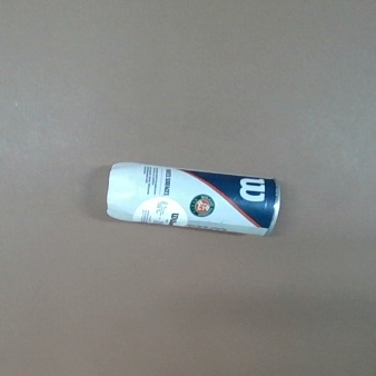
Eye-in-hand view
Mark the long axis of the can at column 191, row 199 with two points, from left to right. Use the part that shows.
column 107, row 190 and column 279, row 210

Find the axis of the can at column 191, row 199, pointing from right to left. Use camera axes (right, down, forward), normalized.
x=-0.99, y=-0.12, z=-0.09

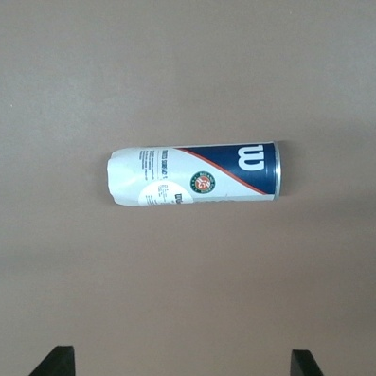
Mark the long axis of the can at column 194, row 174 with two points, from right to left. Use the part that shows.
column 279, row 170 and column 107, row 178

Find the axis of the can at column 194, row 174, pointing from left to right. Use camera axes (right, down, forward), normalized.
x=0.99, y=-0.05, z=-0.10

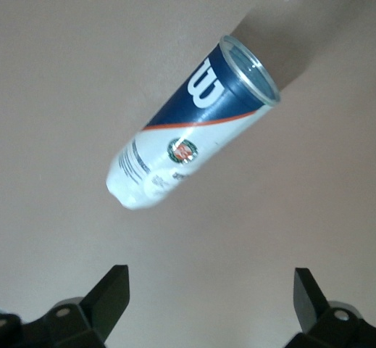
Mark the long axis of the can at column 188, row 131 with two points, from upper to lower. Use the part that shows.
column 258, row 60 and column 119, row 201

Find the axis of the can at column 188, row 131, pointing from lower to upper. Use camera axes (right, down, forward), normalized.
x=0.60, y=-0.54, z=-0.59

